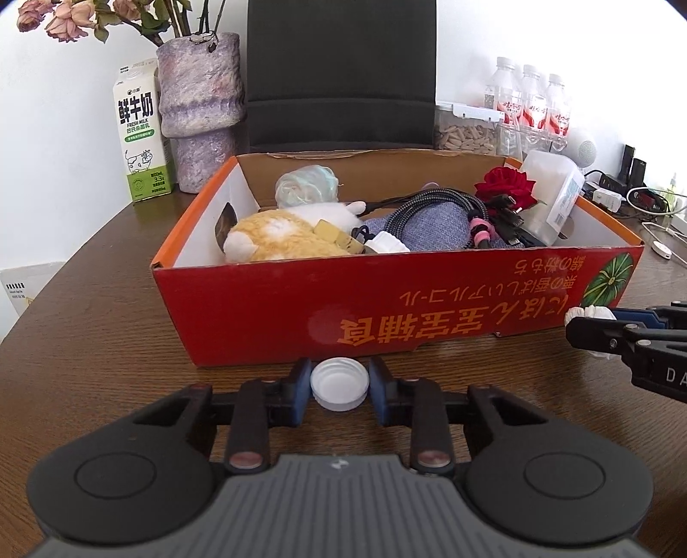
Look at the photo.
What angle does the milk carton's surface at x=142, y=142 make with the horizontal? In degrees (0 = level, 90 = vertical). 89 deg
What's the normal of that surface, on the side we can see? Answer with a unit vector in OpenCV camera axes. x=0.32, y=0.52, z=-0.80
